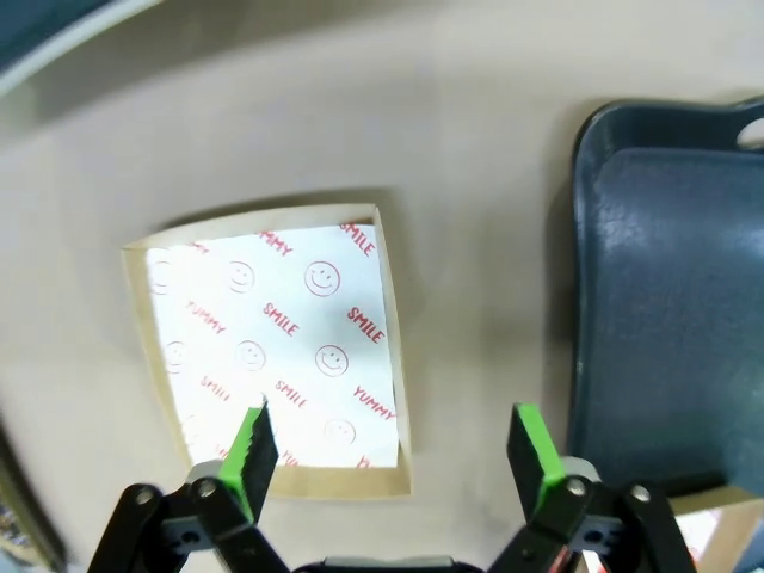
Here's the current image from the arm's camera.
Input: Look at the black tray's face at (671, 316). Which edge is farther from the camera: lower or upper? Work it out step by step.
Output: Normal (right, down, forward): x=-0.13, y=0.24, z=-0.96
Result: Lower
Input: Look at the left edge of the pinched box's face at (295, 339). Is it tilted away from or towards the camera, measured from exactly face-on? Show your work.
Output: Normal (right, down, forward): x=-0.11, y=0.27, z=-0.96
Result: Away
